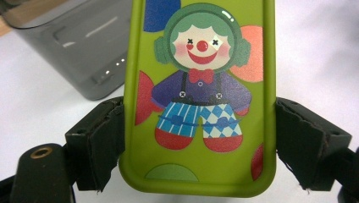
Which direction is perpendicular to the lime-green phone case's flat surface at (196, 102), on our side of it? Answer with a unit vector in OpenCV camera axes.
(-0.07, -0.10, -0.99)
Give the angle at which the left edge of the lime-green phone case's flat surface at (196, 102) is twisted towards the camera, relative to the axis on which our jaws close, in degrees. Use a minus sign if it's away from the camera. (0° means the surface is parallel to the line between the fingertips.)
-4
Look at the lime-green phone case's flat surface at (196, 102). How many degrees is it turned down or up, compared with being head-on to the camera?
5 degrees up.
